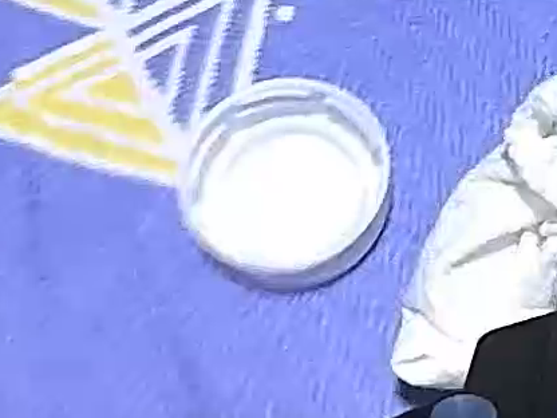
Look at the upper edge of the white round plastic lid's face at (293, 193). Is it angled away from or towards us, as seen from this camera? Away from us.
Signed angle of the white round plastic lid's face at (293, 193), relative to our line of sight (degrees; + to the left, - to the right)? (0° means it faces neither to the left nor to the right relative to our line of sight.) 21
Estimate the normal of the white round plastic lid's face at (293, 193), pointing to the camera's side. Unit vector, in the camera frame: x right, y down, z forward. (-0.33, -0.42, -0.85)
